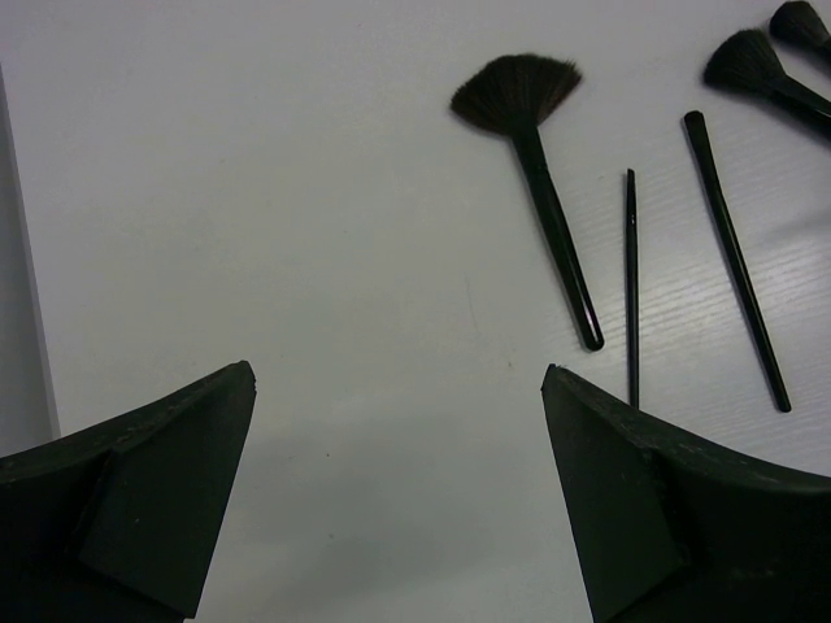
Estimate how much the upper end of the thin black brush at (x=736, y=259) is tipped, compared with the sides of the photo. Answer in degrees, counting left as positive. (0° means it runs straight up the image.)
18
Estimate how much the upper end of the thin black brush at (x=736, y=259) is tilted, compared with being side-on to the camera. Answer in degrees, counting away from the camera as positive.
7
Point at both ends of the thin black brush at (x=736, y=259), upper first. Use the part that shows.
(x=688, y=113) and (x=784, y=412)
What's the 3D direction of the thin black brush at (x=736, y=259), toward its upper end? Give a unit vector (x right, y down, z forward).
(-0.21, -0.97, 0.16)
